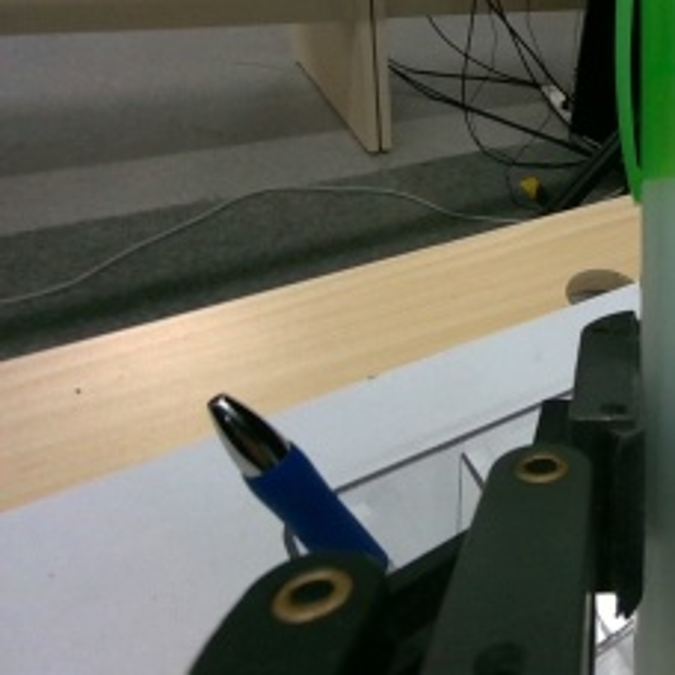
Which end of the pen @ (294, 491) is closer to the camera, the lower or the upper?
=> upper
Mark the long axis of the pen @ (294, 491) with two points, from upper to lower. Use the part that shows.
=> (211, 401) and (375, 577)
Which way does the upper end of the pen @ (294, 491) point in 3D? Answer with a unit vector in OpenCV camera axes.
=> (-0.53, -0.78, -0.34)
